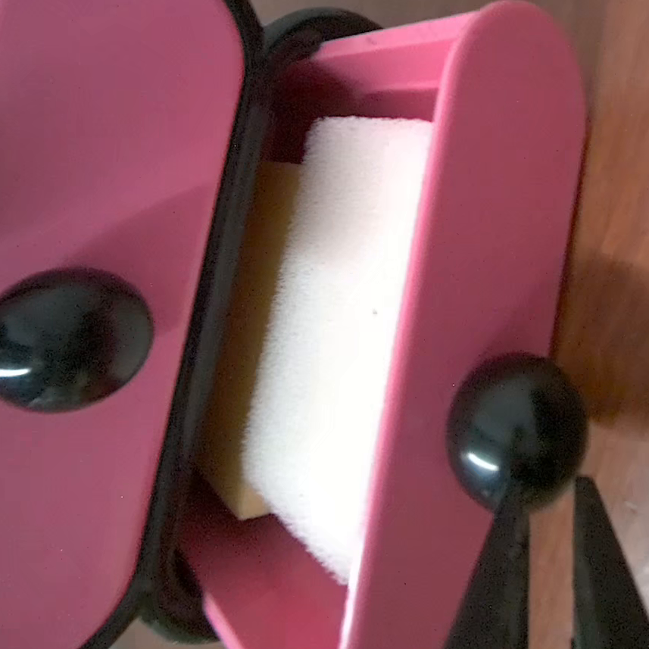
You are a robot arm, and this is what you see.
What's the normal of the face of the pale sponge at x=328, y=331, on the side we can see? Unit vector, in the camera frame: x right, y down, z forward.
x=-0.84, y=-0.03, z=-0.53
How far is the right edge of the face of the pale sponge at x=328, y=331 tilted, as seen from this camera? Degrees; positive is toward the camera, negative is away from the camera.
57
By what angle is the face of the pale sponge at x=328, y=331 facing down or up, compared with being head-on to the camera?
3° up
